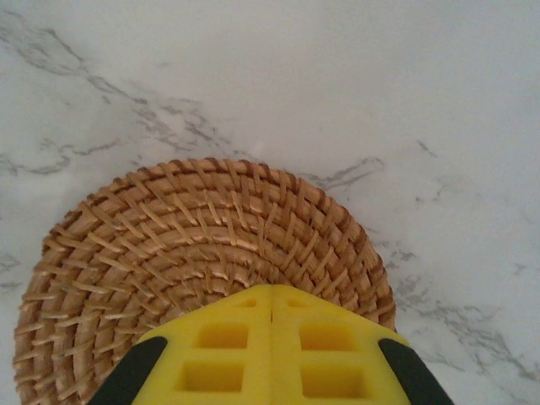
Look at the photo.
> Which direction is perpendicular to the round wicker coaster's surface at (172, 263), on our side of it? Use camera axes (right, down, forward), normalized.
[0.10, 0.04, -0.99]
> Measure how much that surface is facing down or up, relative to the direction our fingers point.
28 deg up
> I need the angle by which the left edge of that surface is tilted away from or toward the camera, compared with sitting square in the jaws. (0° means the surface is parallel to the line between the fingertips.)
6 deg toward the camera
